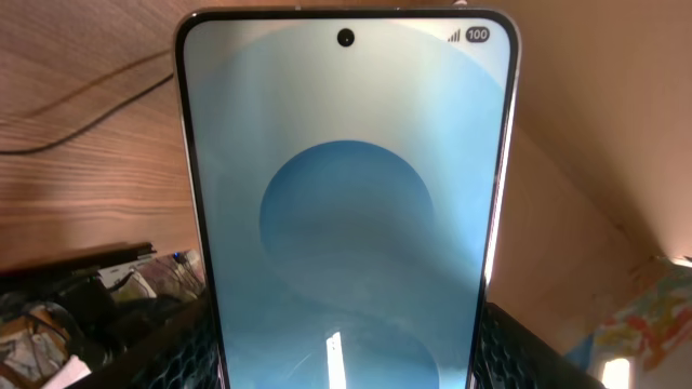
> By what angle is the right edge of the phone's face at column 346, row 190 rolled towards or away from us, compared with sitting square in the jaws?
0 degrees
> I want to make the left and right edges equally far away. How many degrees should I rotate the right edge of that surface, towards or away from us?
0 degrees
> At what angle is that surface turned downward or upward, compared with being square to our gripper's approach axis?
up by 10 degrees
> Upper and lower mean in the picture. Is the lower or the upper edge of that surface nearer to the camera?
upper
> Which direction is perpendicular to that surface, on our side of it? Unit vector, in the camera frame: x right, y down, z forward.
[0.00, 0.27, -0.96]
